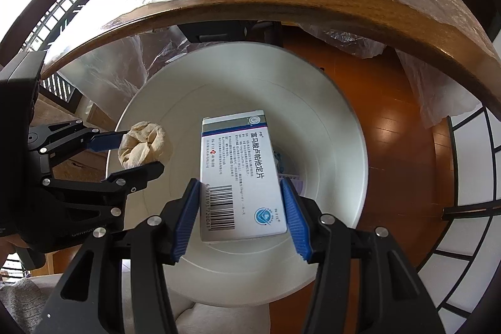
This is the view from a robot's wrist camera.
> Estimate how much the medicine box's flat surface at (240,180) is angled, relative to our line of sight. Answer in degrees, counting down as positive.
-24
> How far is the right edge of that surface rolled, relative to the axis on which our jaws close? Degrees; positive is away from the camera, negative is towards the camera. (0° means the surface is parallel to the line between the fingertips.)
-9
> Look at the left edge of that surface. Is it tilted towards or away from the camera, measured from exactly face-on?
Away.
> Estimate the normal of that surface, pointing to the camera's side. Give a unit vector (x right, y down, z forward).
[-0.11, -0.47, -0.87]
